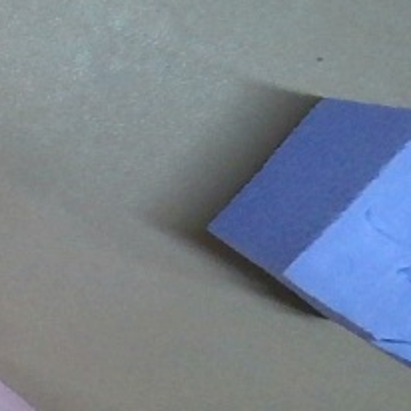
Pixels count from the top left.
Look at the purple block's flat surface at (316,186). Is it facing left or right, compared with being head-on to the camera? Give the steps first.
Normal (right, down, forward): [-0.71, -0.57, -0.41]
Result: Left

